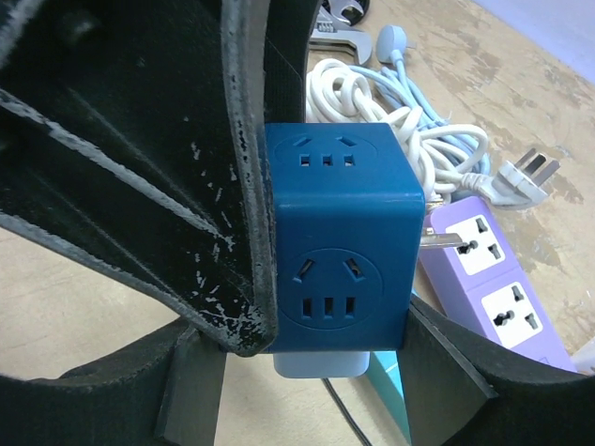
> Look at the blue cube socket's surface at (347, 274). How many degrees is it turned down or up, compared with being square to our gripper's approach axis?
Up by 17 degrees
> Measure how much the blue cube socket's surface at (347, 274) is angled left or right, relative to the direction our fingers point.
Right by 3 degrees
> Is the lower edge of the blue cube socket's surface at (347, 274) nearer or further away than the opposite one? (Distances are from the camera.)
Further away
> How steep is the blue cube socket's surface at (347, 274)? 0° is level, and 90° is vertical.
60 degrees
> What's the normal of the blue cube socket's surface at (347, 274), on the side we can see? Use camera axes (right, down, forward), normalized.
[0.01, 0.48, -0.88]
